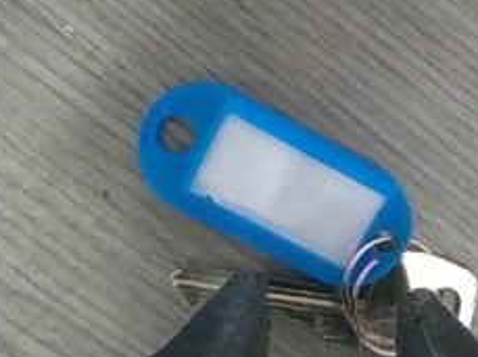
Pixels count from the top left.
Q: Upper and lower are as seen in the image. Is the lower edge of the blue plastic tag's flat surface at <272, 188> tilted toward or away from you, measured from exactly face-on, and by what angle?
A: away from me by 6 degrees
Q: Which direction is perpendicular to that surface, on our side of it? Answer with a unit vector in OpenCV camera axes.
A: (0.00, 0.09, -1.00)
